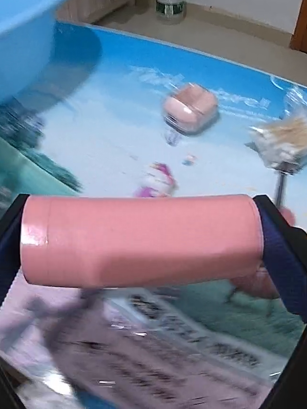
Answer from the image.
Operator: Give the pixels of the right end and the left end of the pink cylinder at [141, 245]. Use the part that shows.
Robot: [262, 231] and [20, 243]
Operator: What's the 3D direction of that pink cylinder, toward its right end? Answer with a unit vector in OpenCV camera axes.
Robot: x=0.99, y=-0.04, z=0.16
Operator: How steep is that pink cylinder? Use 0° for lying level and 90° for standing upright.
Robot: 4 deg
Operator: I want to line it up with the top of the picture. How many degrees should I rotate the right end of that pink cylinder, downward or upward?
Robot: turn it down by 3 deg
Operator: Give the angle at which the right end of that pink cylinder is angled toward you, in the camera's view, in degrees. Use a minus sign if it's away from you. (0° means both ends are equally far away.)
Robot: -8
